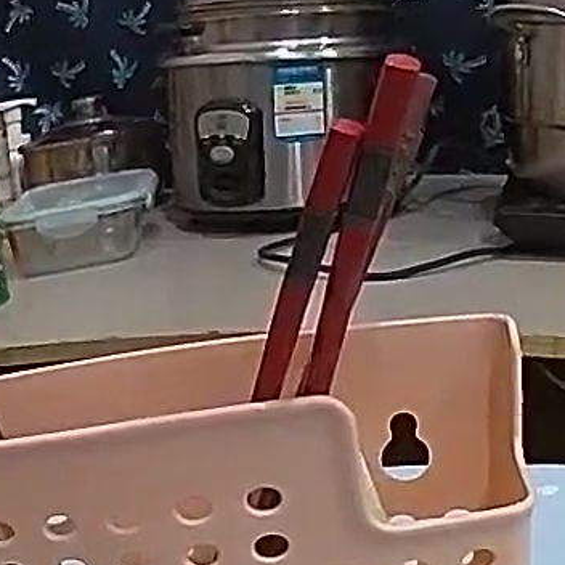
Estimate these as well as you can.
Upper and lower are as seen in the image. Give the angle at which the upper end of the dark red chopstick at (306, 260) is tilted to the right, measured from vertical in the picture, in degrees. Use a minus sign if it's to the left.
17
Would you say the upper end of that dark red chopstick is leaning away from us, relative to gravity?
no
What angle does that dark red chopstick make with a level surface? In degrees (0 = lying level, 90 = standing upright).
63 degrees
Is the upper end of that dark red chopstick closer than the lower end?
yes
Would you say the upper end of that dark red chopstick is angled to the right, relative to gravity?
yes
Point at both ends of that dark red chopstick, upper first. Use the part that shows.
(351, 119) and (264, 403)
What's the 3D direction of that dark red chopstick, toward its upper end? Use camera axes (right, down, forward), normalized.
(0.22, -0.81, -0.54)
